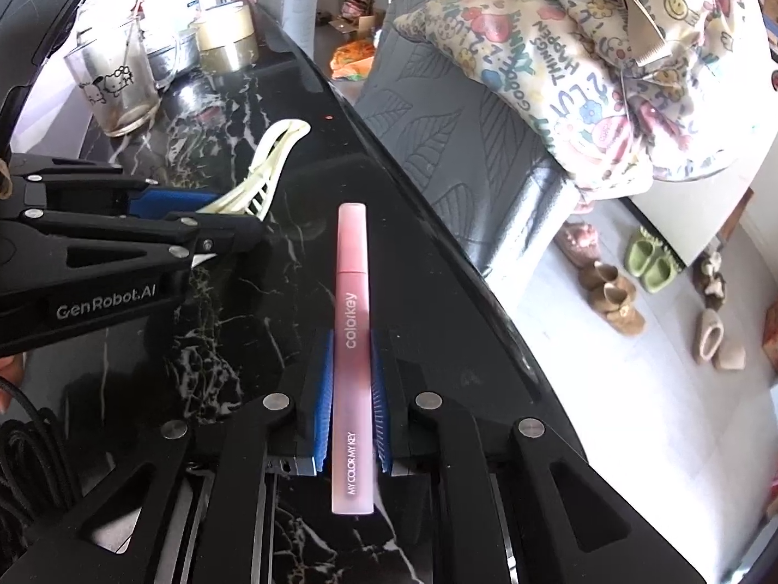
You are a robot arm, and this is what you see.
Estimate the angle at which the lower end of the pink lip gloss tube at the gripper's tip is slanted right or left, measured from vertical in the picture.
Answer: 0 degrees
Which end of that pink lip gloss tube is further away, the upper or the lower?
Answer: Upper
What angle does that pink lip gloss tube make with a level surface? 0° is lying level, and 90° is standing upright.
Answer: 3 degrees
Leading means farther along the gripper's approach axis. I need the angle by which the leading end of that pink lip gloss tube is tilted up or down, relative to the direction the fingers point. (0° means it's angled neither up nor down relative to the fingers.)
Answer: 39 degrees up
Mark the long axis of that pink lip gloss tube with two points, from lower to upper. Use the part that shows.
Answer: [353, 514] and [352, 203]
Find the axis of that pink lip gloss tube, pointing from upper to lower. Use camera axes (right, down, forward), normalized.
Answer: [0.06, 0.88, -0.47]
